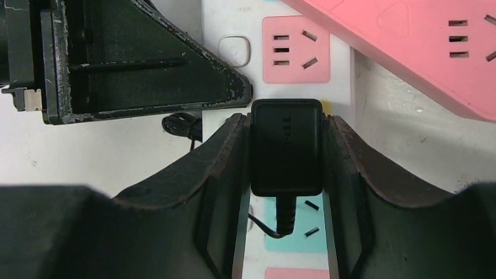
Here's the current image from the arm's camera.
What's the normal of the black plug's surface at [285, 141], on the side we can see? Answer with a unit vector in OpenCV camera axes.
[-0.11, -0.10, -0.99]

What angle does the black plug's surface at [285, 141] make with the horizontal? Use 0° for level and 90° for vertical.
32 degrees.

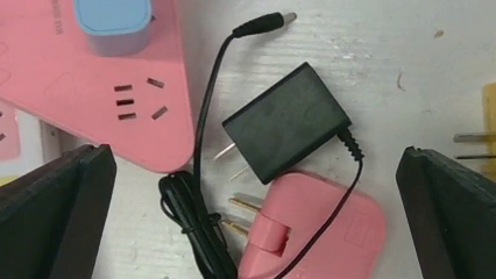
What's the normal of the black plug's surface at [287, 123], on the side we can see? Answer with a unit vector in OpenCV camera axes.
[-0.21, 0.02, -0.98]

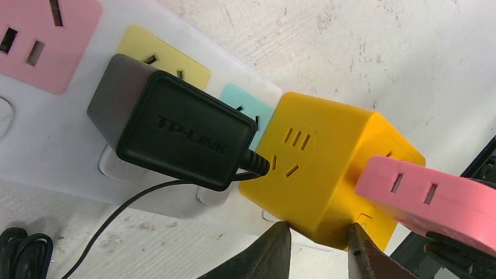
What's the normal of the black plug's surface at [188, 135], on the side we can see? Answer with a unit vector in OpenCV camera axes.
[0.38, 0.22, -0.90]

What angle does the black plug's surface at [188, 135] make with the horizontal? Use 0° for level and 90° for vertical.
8 degrees.

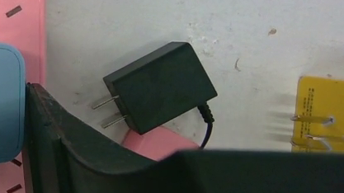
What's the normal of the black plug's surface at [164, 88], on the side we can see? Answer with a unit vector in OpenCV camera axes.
[0.37, 0.12, -0.92]

